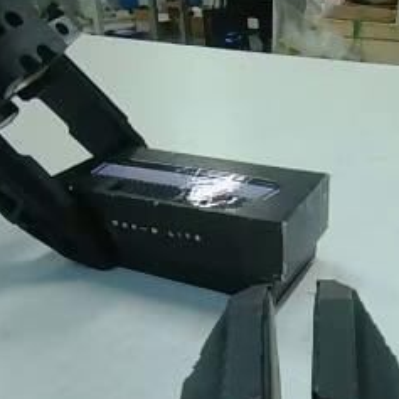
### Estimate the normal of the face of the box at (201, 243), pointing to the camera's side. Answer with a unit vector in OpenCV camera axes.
[-0.55, 0.26, -0.79]

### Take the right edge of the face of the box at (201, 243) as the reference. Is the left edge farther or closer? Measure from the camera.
farther

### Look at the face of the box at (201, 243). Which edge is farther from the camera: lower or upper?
lower

